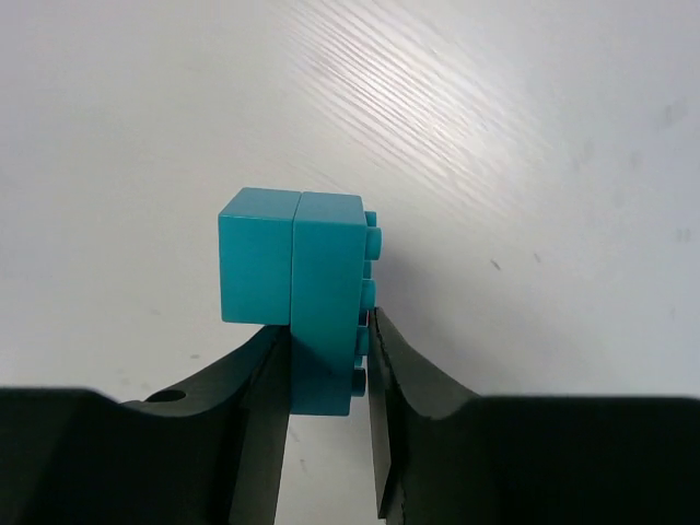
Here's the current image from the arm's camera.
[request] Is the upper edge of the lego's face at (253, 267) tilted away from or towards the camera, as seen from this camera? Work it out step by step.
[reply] Normal (right, down, forward): (0.04, 0.36, -0.93)
Result: Towards.
